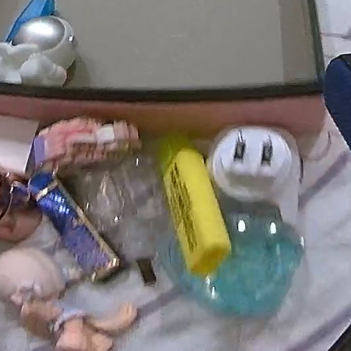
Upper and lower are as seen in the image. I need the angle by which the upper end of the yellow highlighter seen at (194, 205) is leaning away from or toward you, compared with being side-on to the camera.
Away from me by 50°
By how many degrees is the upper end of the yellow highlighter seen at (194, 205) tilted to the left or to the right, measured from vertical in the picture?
To the left by 15°
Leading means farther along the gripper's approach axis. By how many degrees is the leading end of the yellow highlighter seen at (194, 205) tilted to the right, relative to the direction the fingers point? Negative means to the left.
-4
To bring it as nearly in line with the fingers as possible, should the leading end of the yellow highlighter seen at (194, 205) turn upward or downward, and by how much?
Turn it upward by 11°
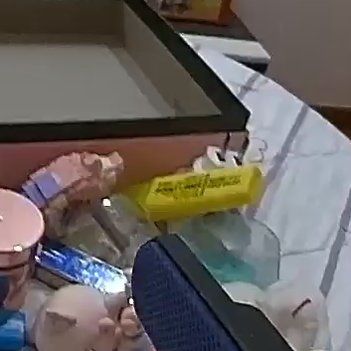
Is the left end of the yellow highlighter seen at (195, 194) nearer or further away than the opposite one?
Further away
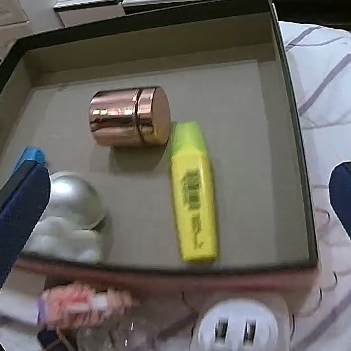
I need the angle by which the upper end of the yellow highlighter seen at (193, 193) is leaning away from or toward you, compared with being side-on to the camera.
Away from me by 24°
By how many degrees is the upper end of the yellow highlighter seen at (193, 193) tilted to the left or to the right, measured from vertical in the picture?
To the left by 6°
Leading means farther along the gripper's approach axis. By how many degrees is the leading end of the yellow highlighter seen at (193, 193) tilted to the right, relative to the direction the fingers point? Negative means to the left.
-6
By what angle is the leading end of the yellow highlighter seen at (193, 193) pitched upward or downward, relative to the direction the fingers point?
Upward by 31°
